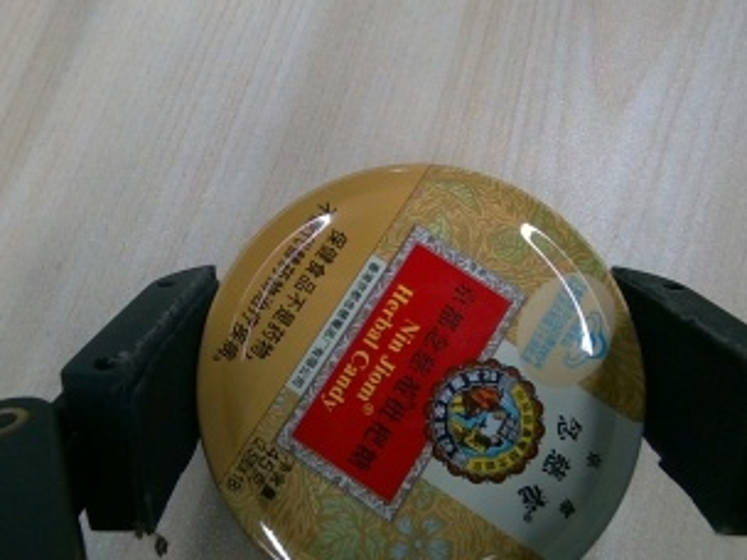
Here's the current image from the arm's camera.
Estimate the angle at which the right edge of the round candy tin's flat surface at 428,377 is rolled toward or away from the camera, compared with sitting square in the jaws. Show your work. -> Normal (right, down, forward): x=0.05, y=-0.16, z=-0.99
Line between the fingertips: x=1.00, y=0.00, z=0.02
Result: 2° away
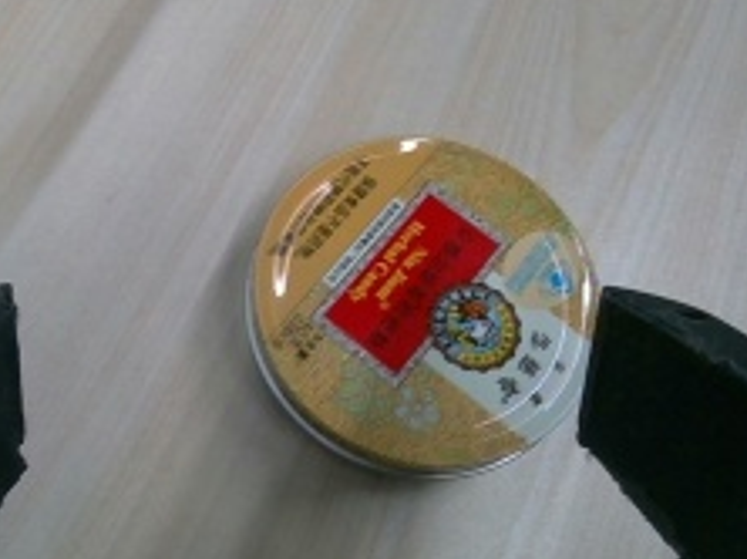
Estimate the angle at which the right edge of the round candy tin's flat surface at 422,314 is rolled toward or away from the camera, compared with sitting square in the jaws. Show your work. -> Normal (right, down, forward): x=0.20, y=-0.36, z=-0.91
Line between the fingertips: x=0.98, y=0.01, z=0.18
Result: 2° away
